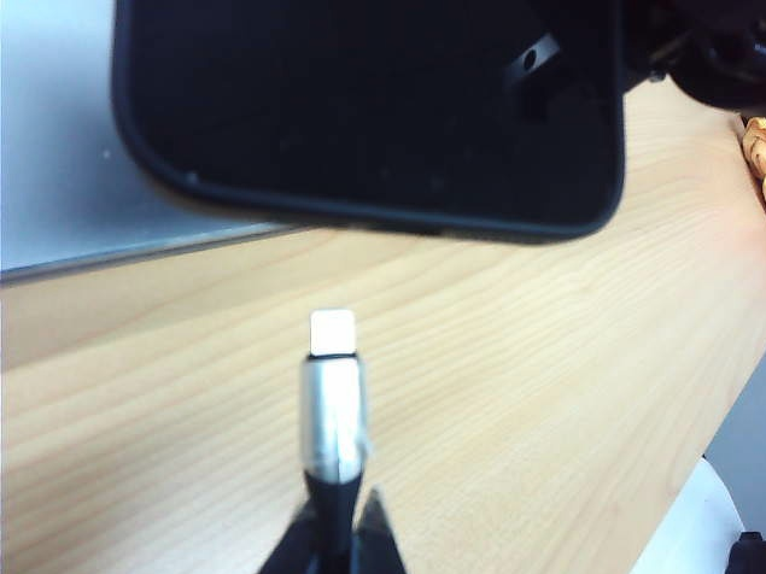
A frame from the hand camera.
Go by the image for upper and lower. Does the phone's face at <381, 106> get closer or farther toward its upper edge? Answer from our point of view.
farther
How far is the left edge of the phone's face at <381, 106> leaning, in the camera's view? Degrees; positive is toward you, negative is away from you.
22
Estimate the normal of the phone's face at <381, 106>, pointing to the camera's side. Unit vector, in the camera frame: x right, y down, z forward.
(0.34, -0.12, -0.93)
